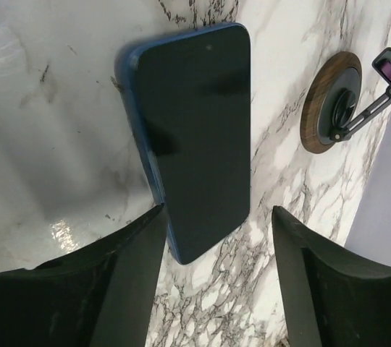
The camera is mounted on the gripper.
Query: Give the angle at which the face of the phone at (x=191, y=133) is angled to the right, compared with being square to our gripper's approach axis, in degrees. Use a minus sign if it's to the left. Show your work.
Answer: Normal (right, down, forward): x=0.59, y=0.41, z=-0.69
Fingers: x=0.08, y=-0.76, z=0.65
Result: 44
